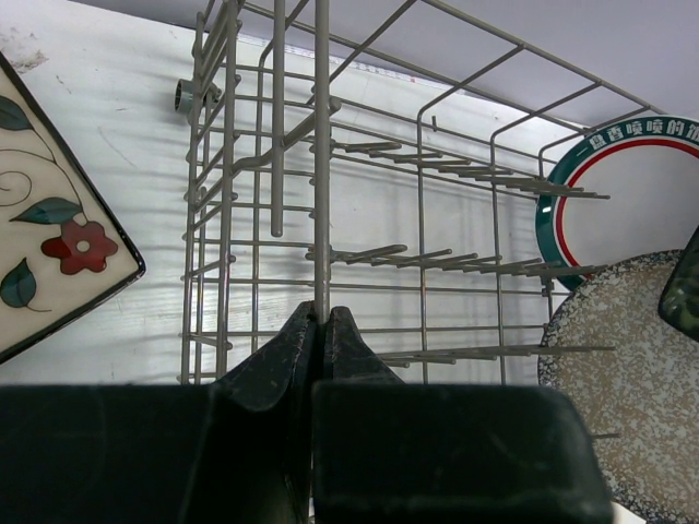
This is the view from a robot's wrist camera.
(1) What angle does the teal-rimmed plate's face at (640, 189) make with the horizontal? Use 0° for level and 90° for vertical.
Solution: 73 degrees
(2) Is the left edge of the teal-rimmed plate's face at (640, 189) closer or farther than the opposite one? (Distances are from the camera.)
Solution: Farther
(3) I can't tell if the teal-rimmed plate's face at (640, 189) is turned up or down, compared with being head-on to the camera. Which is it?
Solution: Up
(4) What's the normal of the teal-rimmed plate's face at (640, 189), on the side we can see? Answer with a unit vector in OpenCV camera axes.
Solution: (-0.67, -0.09, -0.73)
